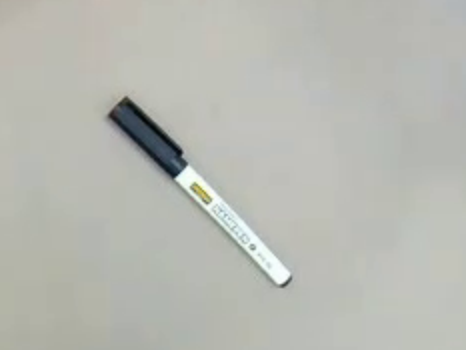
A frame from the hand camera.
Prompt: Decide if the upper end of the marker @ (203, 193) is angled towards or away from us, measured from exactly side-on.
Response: Towards.

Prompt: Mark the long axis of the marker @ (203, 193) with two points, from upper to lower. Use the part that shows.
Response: (116, 106) and (286, 285)

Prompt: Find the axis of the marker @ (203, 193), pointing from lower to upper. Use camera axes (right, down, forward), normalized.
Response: [-0.67, -0.72, -0.19]

